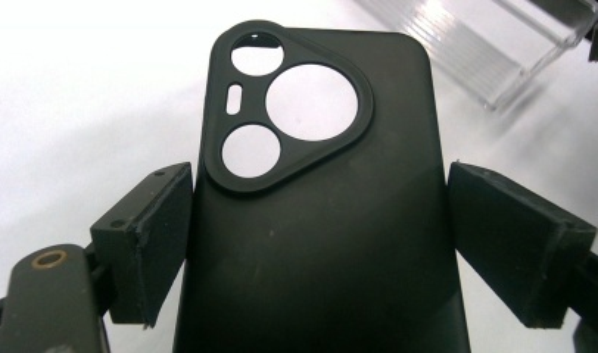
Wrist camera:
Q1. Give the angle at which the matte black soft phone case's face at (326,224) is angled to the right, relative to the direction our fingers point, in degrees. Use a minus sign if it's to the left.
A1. -1

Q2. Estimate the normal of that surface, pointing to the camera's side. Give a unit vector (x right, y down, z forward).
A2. x=0.02, y=-0.26, z=-0.96

